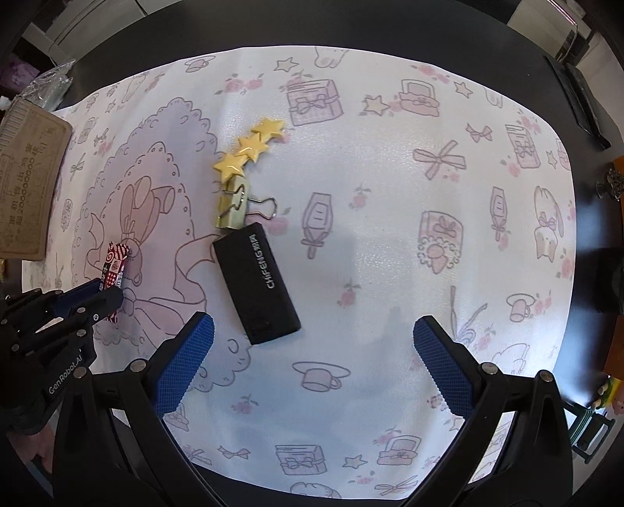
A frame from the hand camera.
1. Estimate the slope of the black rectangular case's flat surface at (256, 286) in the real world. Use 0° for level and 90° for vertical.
0 degrees
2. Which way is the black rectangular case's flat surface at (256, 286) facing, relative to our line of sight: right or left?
left
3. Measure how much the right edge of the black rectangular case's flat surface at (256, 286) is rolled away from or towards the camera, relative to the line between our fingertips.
5 degrees towards
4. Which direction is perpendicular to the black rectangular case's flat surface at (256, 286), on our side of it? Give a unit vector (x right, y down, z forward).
(-0.08, -0.03, -1.00)
